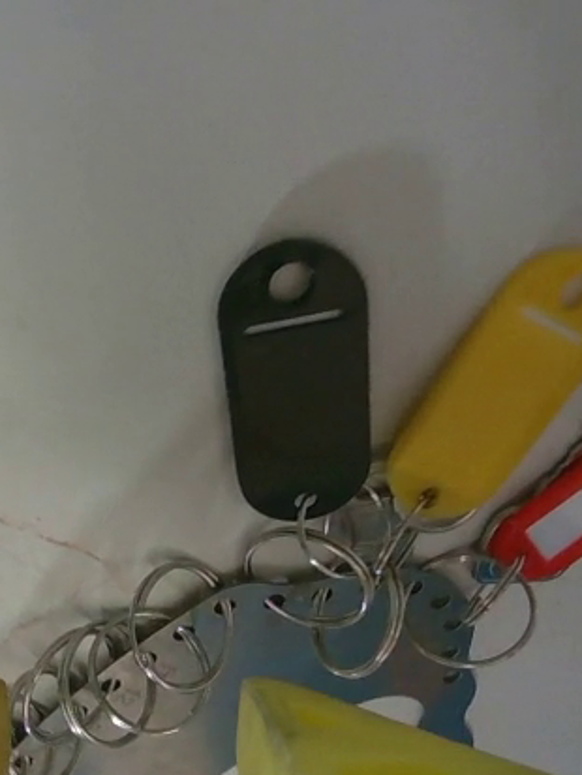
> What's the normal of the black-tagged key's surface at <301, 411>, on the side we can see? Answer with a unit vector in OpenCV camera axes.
x=0.27, y=0.46, z=-0.84
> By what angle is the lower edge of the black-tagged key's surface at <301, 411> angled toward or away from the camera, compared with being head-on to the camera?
31° away
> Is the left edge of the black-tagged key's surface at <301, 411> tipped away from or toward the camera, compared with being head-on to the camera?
toward
